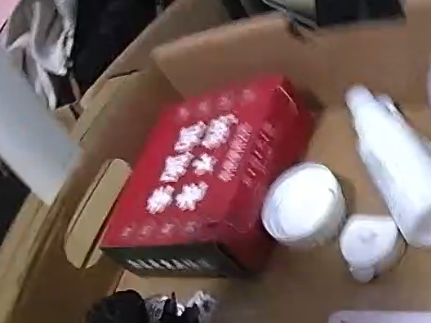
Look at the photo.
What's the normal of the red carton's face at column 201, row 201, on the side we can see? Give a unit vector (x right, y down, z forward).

(-0.60, -0.62, -0.51)

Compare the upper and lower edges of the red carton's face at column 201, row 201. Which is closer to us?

Lower

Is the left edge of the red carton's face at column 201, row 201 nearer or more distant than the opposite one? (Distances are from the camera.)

More distant

